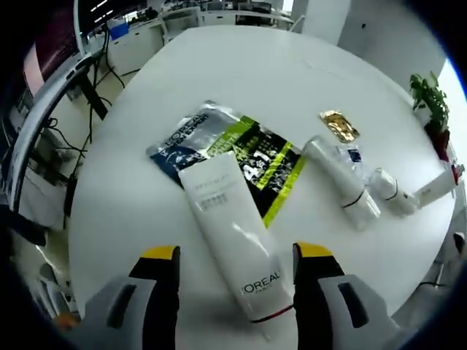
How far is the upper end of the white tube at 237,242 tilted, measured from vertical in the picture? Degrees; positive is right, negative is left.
-26
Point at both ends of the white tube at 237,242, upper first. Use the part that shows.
202,161 and 277,318
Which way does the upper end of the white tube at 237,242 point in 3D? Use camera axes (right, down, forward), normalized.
[-0.41, -0.80, 0.44]
